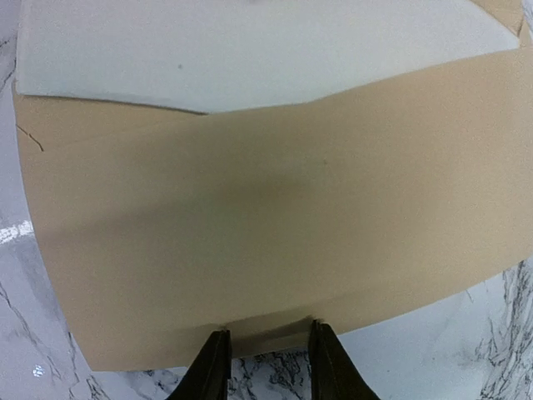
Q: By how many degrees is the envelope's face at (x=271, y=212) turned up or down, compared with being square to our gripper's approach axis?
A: Up by 21°
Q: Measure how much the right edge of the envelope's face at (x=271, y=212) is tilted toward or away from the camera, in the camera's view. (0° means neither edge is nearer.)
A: Away by 4°
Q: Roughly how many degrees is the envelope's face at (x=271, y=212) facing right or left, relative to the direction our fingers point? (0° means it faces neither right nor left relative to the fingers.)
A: Right by 1°
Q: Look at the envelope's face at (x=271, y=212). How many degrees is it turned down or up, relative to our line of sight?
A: Down by 8°
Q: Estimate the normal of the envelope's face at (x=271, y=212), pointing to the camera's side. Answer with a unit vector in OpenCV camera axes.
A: [0.04, 0.10, -0.99]
